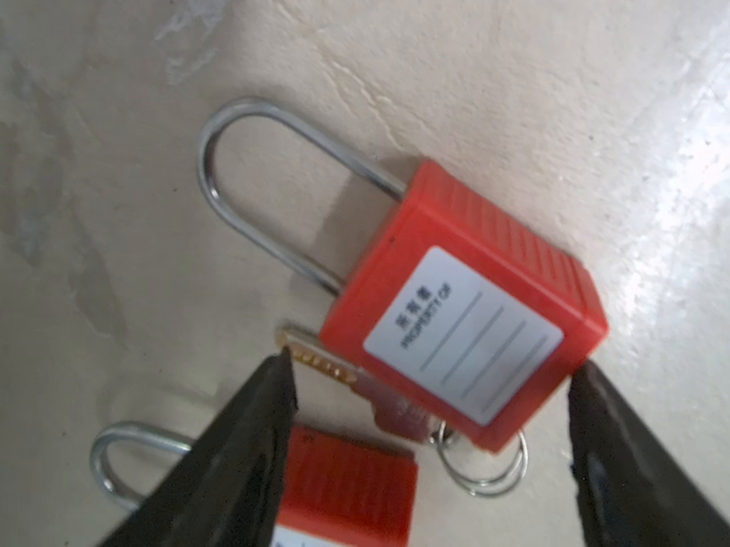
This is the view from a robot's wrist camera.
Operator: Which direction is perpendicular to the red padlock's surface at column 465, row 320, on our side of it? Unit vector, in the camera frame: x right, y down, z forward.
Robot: (-0.23, 0.53, -0.82)
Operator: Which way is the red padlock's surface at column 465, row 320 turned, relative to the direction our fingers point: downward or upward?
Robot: up
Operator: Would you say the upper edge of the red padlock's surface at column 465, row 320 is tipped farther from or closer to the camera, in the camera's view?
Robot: closer
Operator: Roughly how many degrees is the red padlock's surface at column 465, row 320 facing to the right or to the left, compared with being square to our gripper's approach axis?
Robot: left by 7 deg
